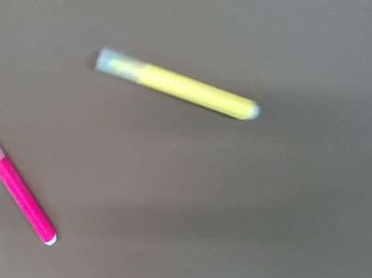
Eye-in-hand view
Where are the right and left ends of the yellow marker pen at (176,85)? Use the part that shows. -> (258,115) and (98,57)
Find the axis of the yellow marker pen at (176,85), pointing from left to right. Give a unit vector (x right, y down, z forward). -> x=0.89, y=0.33, z=0.31
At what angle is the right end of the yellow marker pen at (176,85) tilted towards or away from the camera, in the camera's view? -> away by 14 degrees
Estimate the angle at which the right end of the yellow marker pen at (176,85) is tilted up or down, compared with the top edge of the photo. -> down by 20 degrees
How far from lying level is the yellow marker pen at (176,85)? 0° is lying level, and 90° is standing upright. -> 0 degrees
